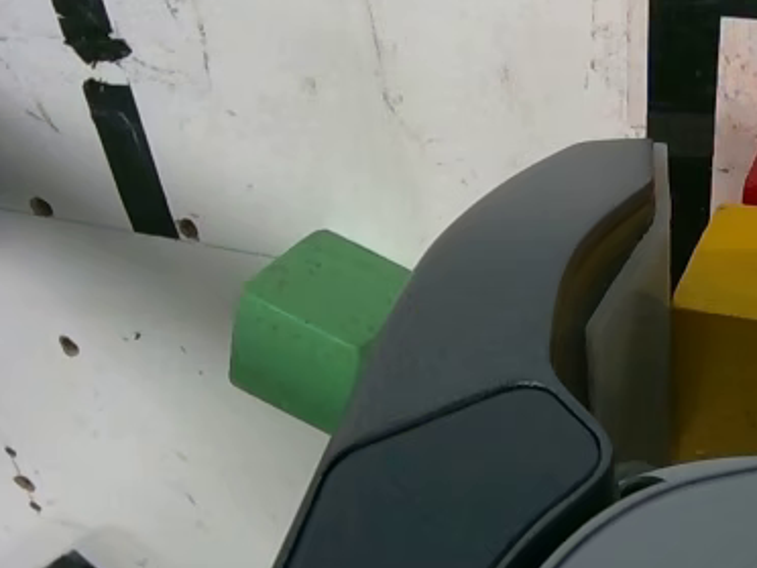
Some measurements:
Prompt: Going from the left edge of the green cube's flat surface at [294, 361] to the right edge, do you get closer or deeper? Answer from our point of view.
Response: closer

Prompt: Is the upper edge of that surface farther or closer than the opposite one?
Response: closer

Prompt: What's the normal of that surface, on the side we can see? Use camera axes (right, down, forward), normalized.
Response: x=-0.52, y=0.47, z=-0.72

